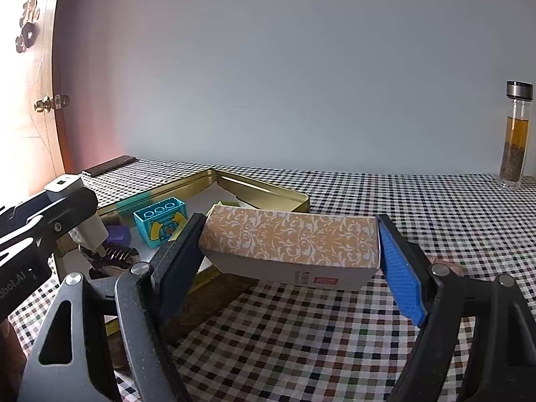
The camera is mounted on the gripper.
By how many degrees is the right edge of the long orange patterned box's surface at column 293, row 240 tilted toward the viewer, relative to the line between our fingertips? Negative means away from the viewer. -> 1
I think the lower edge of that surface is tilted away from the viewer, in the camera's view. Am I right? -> No
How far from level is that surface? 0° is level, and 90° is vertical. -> 28°
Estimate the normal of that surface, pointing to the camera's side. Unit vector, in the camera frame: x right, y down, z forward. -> x=-0.08, y=-0.57, z=-0.82
